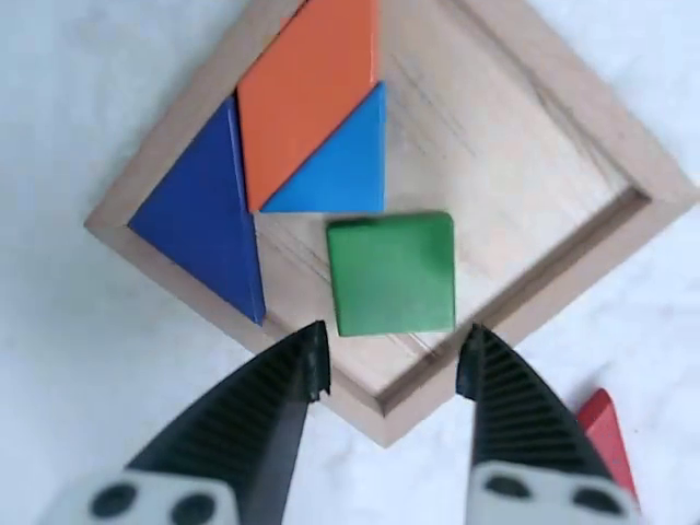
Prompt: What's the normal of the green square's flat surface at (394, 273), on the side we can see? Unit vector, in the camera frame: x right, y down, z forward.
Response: (-0.05, 0.37, -0.93)

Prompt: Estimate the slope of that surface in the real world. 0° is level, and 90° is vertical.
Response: 1 degree

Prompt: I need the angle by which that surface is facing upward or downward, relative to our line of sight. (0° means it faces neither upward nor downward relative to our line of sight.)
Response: 23 degrees downward

